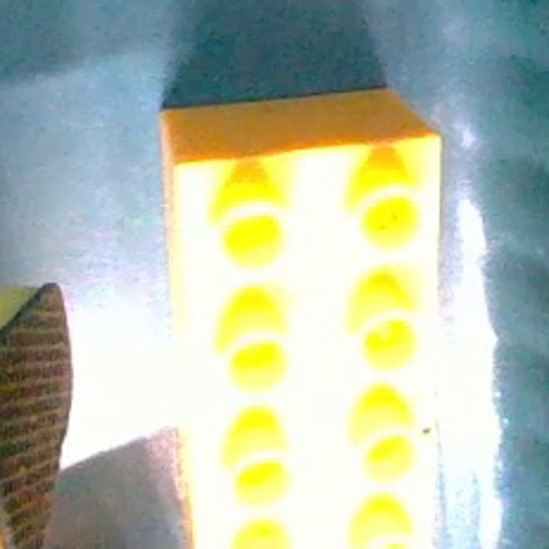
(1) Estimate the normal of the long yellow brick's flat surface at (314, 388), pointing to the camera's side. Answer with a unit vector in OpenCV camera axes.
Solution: x=0.19, y=0.50, z=-0.85
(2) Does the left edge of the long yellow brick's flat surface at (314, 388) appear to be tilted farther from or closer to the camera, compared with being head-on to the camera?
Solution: Closer to the camera
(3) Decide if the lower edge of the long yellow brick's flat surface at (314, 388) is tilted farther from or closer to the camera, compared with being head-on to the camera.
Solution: Farther from the camera
